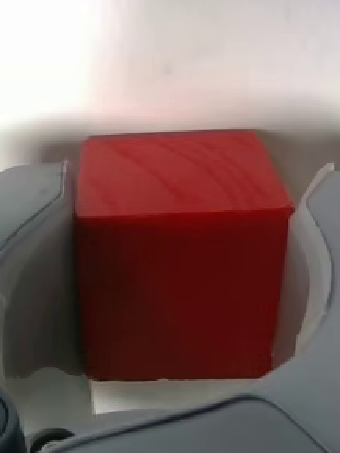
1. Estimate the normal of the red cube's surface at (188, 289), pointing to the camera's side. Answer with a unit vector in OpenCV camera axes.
[0.10, 0.45, -0.89]
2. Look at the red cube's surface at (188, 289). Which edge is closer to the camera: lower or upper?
the upper edge
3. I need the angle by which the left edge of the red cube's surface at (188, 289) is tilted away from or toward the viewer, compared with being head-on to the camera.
8 degrees toward the viewer
